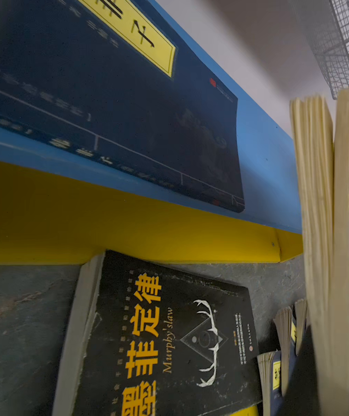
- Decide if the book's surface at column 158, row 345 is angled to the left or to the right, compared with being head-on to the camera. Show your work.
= Normal (right, down, forward): x=0.67, y=-0.46, z=-0.58
Result: Right.
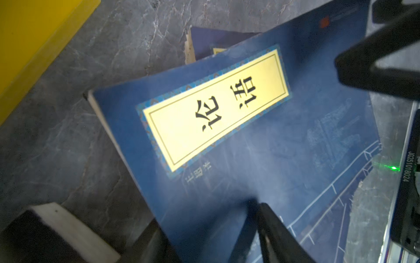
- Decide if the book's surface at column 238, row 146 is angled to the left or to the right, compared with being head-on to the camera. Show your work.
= Normal (right, down, forward): x=0.38, y=0.00, z=-0.92
Result: Right.
